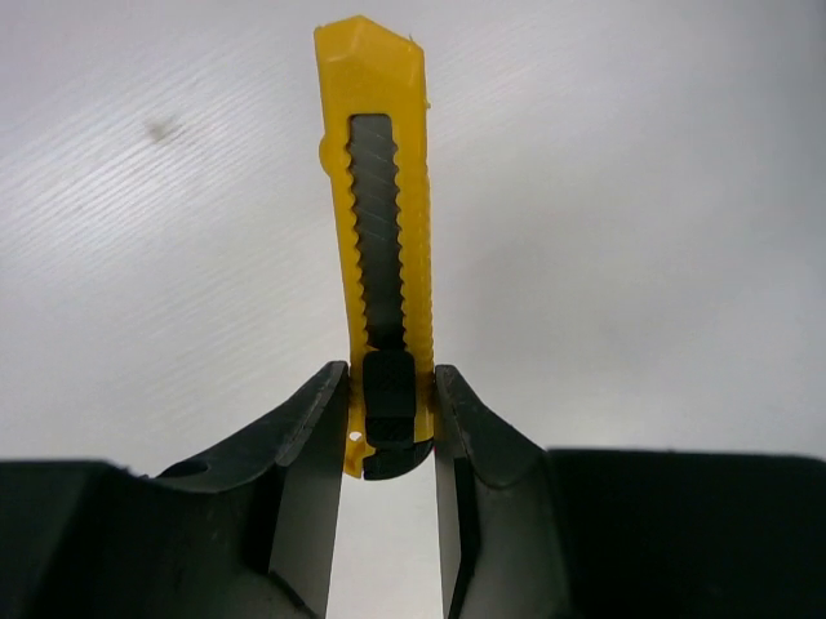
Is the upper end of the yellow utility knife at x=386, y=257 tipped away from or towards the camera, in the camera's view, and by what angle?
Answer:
Towards by 28°
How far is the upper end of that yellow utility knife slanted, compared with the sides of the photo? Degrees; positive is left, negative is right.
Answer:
4
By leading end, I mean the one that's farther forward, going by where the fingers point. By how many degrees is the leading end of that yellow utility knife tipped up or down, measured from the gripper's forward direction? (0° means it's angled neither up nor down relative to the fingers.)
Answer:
Up by 69°
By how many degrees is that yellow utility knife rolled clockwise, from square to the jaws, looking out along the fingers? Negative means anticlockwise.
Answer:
-3
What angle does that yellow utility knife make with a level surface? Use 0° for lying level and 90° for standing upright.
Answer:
15°
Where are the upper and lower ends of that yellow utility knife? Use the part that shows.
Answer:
x=369, y=16 and x=402, y=476
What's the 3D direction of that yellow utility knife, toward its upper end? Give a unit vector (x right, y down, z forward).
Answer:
x=-0.04, y=-0.87, z=-0.48
